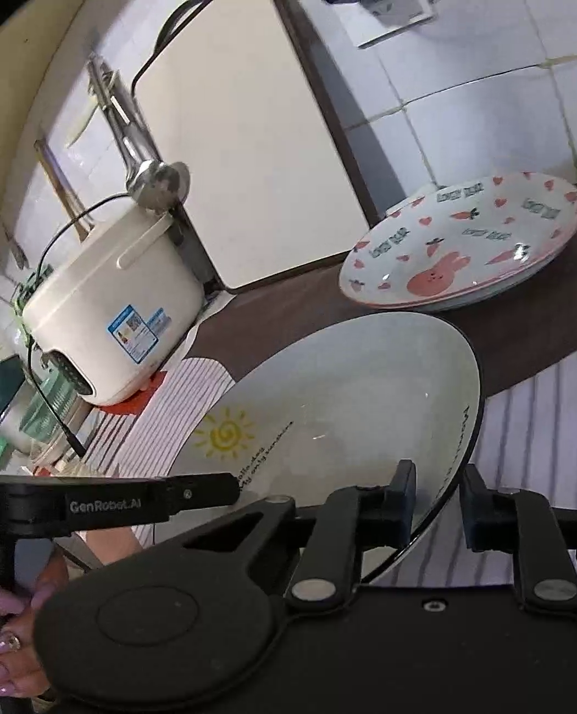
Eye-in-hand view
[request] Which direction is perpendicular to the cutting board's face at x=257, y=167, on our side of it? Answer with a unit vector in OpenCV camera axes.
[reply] x=-0.53, y=0.61, z=-0.59
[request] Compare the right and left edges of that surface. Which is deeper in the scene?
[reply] left
